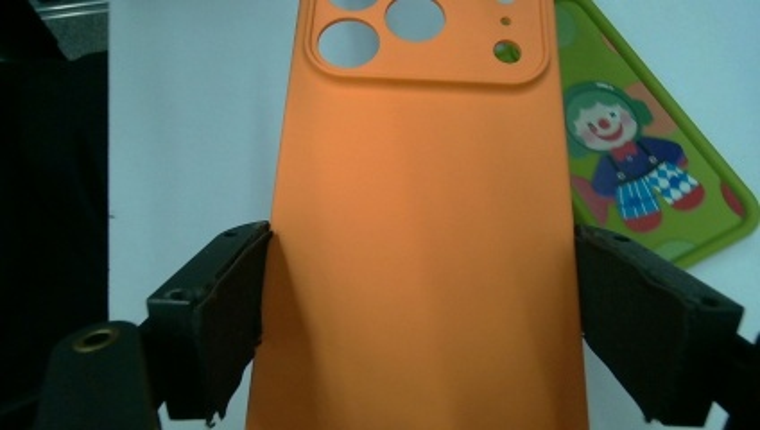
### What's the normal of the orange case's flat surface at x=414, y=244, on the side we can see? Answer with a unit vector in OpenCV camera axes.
[-0.01, -0.23, -0.97]

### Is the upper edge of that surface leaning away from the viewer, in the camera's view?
yes

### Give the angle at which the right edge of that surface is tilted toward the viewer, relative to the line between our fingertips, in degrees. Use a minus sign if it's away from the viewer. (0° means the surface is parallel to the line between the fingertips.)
1

